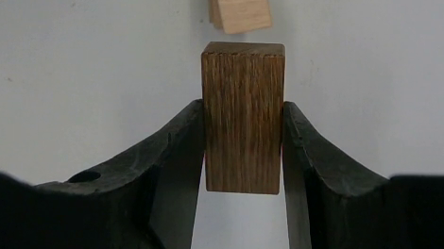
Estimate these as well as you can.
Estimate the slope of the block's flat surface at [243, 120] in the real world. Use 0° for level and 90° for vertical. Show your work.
Normal (right, down, forward): (-0.15, 0.48, -0.87)
Up: (0.02, 0.34, -0.94)
Result: 13°
